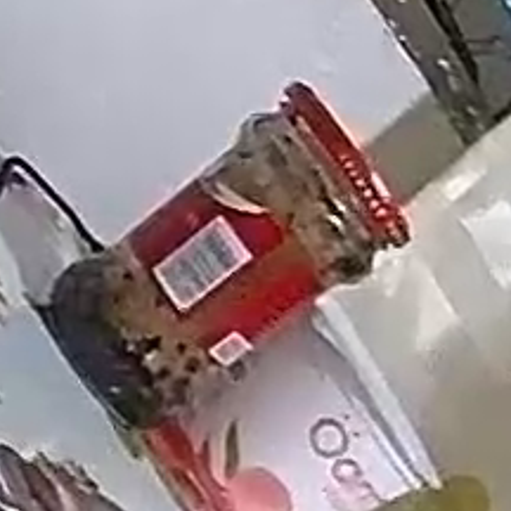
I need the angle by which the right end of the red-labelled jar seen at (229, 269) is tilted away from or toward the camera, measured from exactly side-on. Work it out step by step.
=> Ends: right (367, 155); left (86, 382)
Axis, left to right (right, down, forward): [0.79, -0.61, -0.09]
Result: 6 degrees toward.
